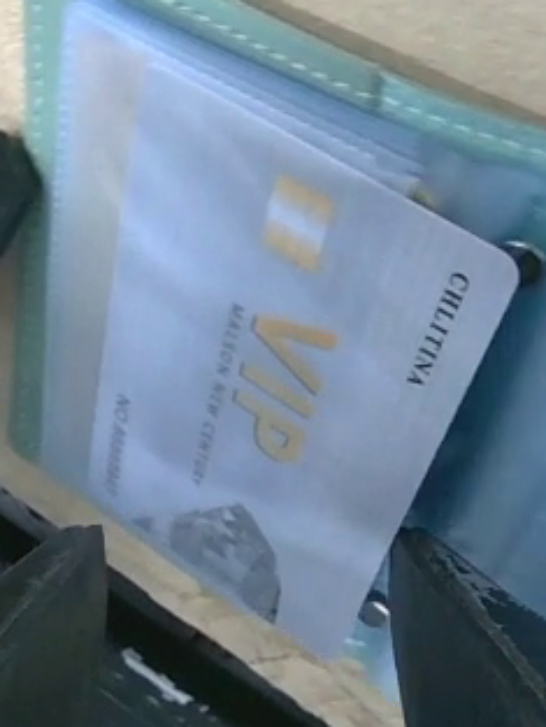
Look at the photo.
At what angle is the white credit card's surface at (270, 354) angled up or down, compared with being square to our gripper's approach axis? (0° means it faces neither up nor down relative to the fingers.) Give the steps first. Normal (right, down, forward): [-0.58, 0.43, -0.70]
Fingers: [-0.01, -0.71, 0.70]
Result: 14 deg up
